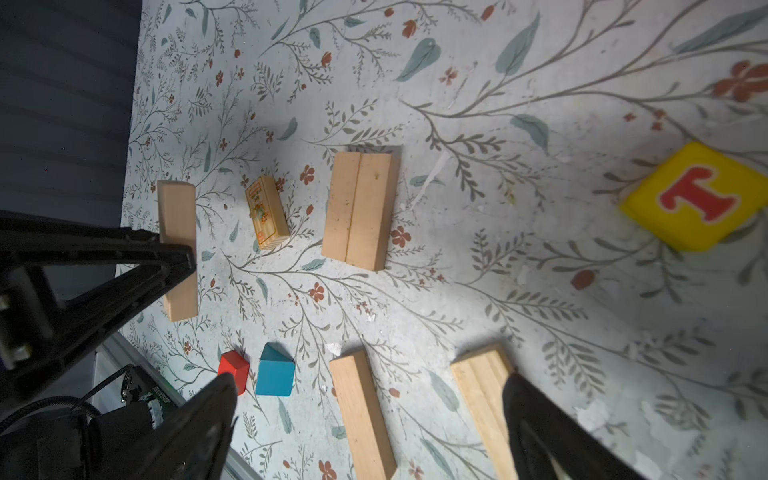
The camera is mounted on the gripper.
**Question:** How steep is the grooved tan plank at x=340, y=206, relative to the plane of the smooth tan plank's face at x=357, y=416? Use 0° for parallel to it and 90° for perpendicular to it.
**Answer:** 0 deg

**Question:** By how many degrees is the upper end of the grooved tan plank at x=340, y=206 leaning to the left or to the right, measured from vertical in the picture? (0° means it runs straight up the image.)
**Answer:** 7 deg to the right

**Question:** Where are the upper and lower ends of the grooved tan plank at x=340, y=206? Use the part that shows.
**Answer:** x=346, y=150 and x=334, y=260

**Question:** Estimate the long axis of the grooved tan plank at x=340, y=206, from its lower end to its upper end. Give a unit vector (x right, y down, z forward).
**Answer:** [0.13, -0.99, -0.05]

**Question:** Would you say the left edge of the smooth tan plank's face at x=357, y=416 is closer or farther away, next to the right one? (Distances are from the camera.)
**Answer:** Farther away

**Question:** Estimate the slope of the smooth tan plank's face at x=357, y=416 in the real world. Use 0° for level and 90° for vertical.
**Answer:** 1 deg

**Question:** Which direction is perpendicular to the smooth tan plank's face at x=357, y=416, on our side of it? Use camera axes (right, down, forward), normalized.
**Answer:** [-0.48, -0.02, -0.88]

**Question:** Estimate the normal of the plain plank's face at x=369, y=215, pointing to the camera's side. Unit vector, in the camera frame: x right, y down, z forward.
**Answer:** [-0.48, -0.02, -0.88]

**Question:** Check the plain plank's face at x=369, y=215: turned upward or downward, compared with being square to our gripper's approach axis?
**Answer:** Upward

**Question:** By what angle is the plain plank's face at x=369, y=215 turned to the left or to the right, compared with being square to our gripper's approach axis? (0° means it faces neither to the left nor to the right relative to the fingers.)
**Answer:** 36 deg to the left

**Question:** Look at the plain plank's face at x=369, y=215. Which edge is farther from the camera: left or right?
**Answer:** The left edge

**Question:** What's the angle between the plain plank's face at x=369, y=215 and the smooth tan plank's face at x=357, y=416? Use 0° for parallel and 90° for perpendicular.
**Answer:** 0 deg

